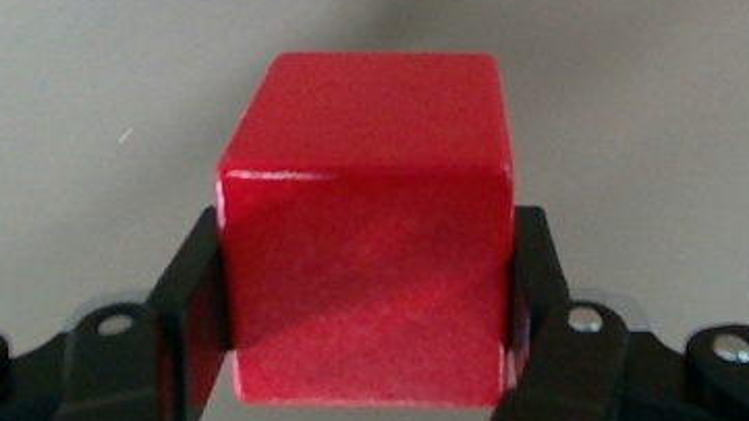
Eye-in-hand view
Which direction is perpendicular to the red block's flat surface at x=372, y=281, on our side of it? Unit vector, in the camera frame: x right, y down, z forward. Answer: (-0.09, 0.52, -0.85)
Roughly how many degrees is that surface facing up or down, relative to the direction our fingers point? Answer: 8 deg down
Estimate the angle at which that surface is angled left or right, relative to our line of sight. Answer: 6 deg left
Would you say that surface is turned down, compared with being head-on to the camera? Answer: Yes
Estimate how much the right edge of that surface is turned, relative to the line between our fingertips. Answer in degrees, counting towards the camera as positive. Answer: 2
